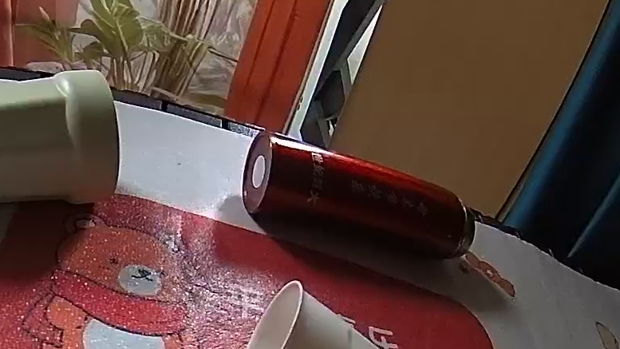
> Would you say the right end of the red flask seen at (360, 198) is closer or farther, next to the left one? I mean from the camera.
Farther
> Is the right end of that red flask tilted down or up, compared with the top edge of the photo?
Down
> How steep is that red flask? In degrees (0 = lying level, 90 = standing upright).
1 degree
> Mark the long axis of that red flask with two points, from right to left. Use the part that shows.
(473, 236) and (244, 167)
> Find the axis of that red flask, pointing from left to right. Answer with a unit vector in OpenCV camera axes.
x=0.89, y=0.21, z=0.41
